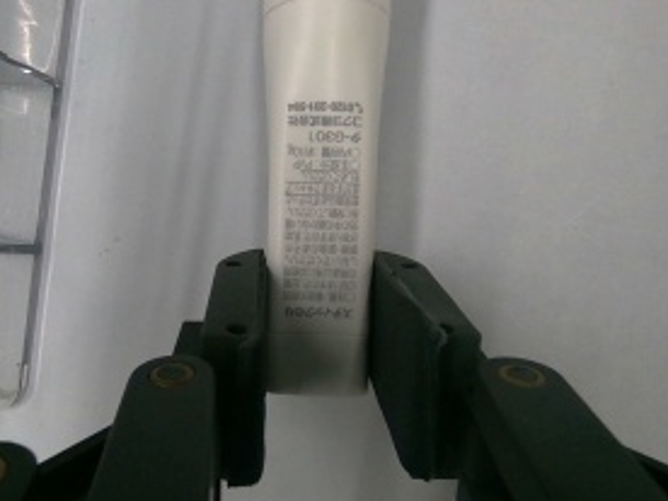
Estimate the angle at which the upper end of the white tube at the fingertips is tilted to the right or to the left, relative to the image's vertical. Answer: 3 deg to the right
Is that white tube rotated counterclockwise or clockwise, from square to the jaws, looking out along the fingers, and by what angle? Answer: 3 deg clockwise
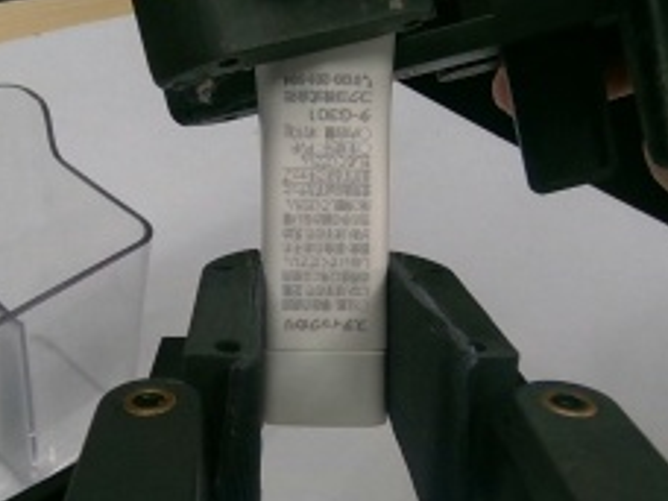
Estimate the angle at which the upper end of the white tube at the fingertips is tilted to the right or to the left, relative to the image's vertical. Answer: 3 deg to the left
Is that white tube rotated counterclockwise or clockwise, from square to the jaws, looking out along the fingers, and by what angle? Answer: 3 deg counterclockwise
